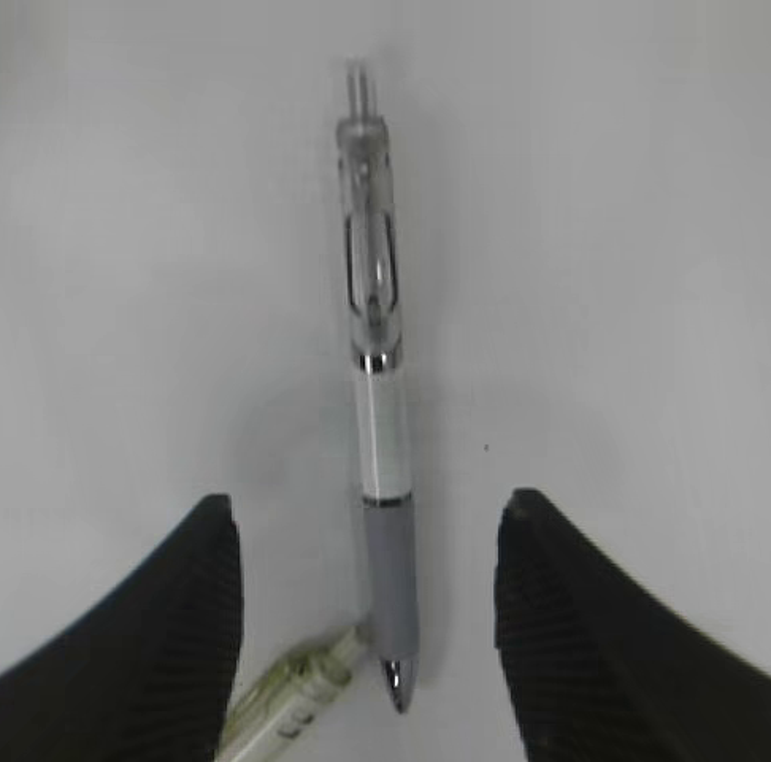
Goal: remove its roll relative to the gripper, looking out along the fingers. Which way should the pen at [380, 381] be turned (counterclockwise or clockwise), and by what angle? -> Turn it 4 degrees clockwise
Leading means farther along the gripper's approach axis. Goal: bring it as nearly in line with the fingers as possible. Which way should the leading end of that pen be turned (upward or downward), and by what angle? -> Turn it 75 degrees downward
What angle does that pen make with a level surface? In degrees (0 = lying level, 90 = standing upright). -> 1 degree
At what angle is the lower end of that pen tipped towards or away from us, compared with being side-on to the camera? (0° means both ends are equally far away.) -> 14 degrees away from us
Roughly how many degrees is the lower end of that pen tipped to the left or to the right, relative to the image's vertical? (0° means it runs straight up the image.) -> 4 degrees to the right
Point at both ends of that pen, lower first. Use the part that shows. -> [400, 712] and [360, 62]
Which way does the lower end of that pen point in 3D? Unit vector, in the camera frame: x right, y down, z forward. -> (0.06, 0.98, 0.21)
